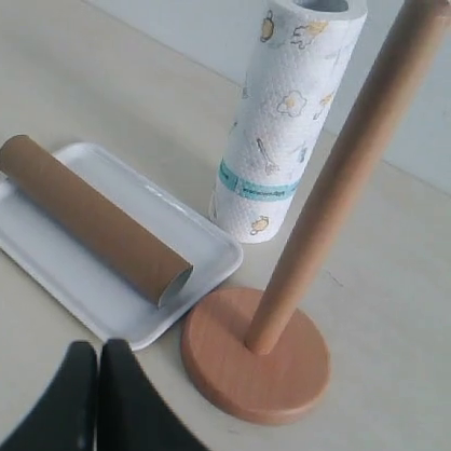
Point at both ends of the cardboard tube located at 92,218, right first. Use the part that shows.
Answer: 178,292 and 4,143
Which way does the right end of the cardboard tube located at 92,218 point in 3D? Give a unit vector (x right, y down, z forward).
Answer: [0.76, 0.58, -0.28]
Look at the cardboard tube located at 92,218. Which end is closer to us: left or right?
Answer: right
